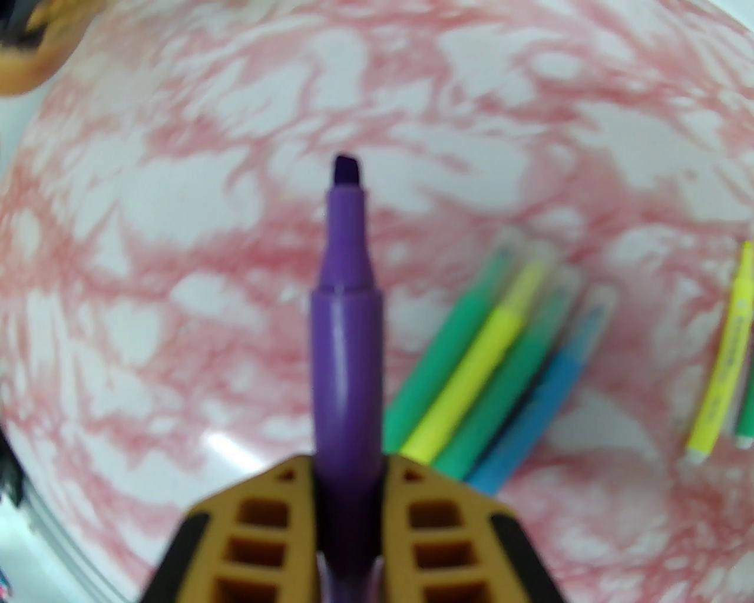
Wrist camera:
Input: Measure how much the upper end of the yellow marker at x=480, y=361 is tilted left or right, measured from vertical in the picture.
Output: 32° right.
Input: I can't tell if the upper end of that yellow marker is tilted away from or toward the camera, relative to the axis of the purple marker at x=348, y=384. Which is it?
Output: Away.
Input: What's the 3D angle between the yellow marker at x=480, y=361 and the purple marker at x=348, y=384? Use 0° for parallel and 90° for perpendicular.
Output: 35°.
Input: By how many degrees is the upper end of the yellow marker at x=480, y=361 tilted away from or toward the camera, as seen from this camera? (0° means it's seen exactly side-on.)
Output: 6° away.
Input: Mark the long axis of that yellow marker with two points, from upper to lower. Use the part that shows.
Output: x=540, y=256 and x=412, y=461
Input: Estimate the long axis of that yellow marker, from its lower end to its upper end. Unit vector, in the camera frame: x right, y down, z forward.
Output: (0.55, -0.83, 0.08)
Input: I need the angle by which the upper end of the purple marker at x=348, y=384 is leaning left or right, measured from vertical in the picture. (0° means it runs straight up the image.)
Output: 1° left.
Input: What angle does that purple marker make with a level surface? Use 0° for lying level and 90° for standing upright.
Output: 13°.
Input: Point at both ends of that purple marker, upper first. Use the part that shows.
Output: x=345, y=155 and x=353, y=602
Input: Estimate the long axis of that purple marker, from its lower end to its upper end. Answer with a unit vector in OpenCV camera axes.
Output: (-0.01, -1.00, -0.07)
